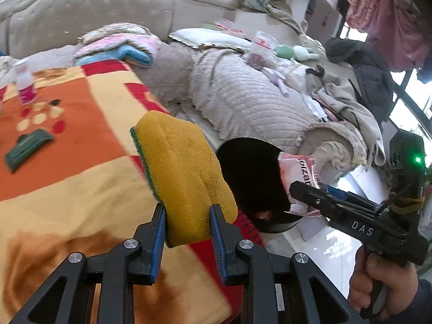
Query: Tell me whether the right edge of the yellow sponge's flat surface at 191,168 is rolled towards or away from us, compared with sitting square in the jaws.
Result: away from us
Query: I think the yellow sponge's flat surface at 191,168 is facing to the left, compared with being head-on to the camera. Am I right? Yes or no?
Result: no
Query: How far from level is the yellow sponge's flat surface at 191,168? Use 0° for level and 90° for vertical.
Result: 30°
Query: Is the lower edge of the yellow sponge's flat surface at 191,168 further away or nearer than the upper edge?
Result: nearer
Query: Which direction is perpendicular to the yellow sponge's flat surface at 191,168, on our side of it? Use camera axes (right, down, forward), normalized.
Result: x=0.71, y=-0.46, z=-0.53
